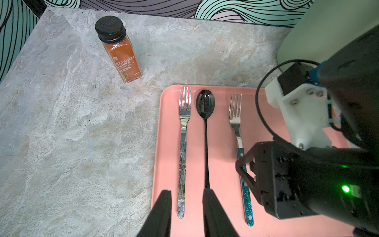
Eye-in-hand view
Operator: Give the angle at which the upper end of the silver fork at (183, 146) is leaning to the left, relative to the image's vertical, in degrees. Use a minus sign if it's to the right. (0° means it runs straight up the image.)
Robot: -2
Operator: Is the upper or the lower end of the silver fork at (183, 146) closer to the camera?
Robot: lower
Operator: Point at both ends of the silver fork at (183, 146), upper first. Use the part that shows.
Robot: (185, 86) and (180, 218)
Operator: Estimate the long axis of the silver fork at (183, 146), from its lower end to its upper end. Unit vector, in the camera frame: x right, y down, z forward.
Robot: [0.02, -0.91, 0.40]
